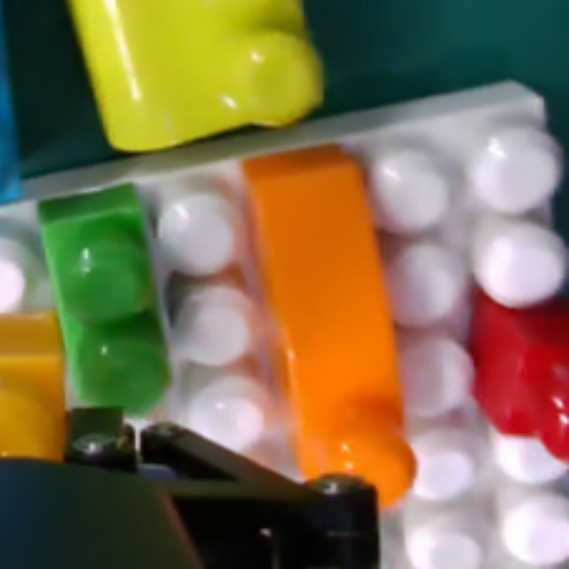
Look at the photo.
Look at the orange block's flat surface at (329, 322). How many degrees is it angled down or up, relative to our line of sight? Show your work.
Normal (right, down, forward): [0.14, 0.23, -0.96]
Result: 15° down
